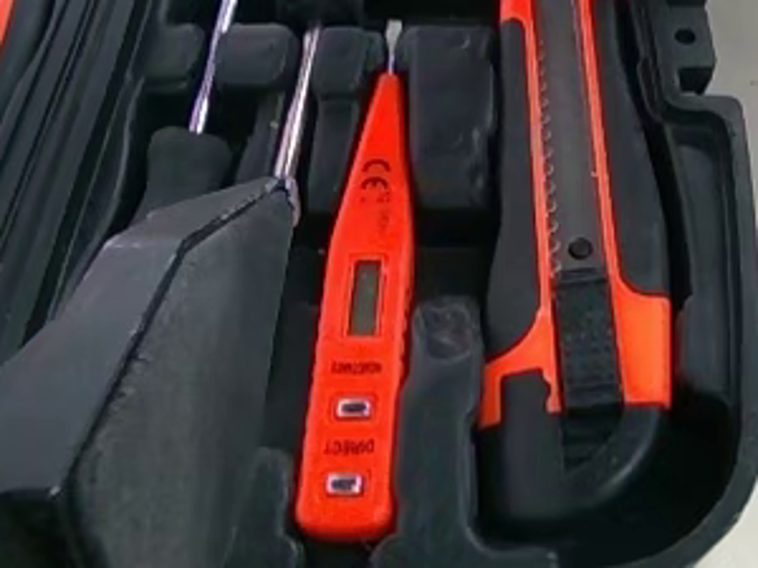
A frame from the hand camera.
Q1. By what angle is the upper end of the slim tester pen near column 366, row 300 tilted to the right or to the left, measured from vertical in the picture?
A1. right by 7 degrees

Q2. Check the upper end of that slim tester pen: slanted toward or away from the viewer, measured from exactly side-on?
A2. away

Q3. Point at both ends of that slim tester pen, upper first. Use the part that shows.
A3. column 394, row 74 and column 338, row 540

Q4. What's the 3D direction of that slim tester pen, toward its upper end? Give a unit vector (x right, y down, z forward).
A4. (0.09, -0.85, 0.52)

